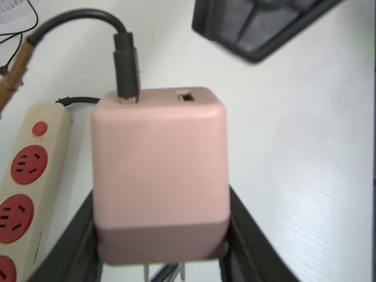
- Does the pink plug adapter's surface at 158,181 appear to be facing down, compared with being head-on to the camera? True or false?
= true
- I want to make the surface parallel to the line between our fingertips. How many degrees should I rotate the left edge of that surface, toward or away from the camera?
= turn it 1 degree away from the camera
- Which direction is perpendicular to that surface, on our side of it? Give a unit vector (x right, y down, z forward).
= [0.11, 0.31, -0.94]
